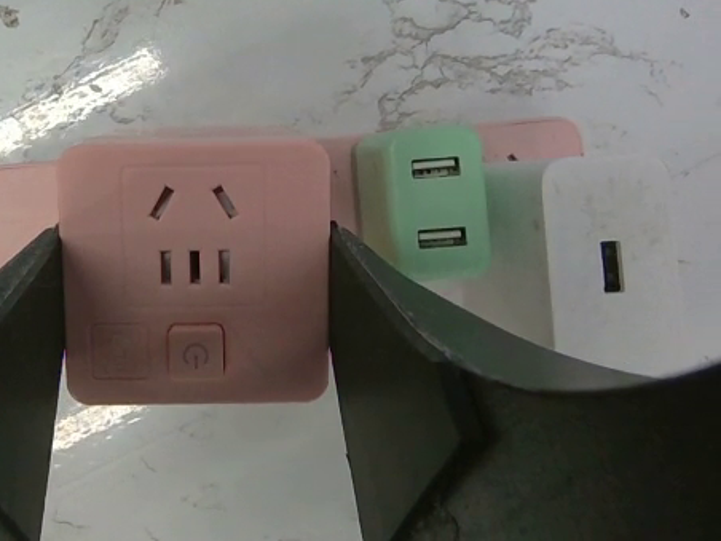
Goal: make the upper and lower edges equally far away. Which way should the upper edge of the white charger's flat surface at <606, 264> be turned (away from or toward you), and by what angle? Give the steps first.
Normal (right, down, forward): [0.25, 0.13, -0.96]
Result: turn it away from me by 7 degrees
